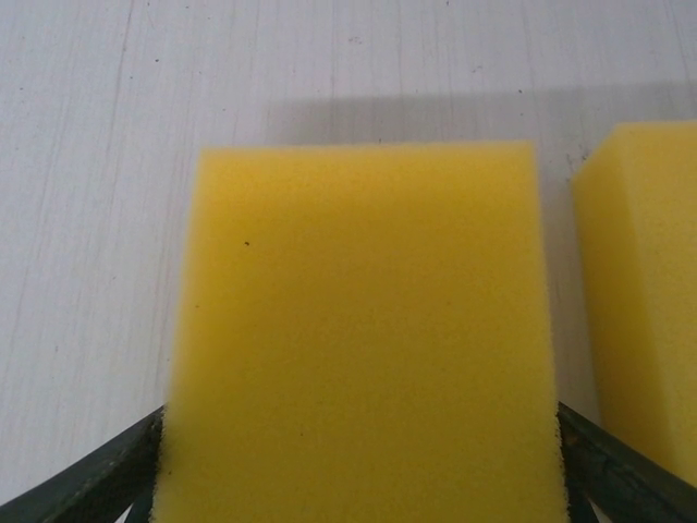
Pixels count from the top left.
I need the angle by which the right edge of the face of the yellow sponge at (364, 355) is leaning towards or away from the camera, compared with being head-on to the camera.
Towards by 1°.
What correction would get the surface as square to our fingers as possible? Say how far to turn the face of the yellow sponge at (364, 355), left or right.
Turn it right by 2°.
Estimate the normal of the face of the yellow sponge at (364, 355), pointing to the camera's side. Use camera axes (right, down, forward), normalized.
x=-0.05, y=-0.25, z=-0.97
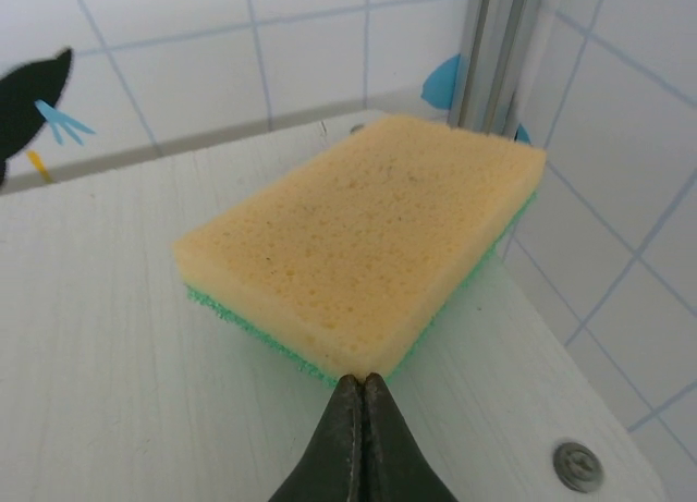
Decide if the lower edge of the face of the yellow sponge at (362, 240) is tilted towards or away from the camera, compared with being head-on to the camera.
Towards.
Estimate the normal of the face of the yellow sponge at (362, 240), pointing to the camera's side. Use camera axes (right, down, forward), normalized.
x=-0.03, y=-0.72, z=-0.70
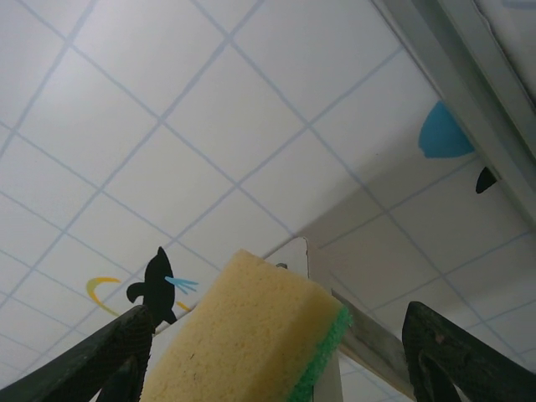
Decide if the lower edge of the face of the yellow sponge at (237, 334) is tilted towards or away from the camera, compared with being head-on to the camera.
Towards.
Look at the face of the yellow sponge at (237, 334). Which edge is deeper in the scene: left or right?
Left.
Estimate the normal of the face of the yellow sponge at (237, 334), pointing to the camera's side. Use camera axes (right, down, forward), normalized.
x=-0.66, y=-0.59, z=-0.46
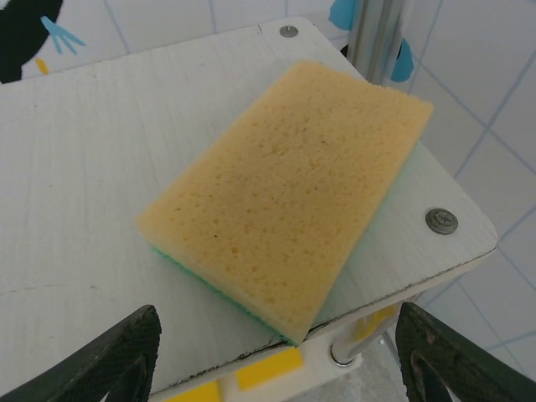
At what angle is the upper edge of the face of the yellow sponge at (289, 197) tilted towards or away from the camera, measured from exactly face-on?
Away by 35°.
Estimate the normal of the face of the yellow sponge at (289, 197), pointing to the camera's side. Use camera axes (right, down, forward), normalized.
x=-0.03, y=-0.56, z=-0.83
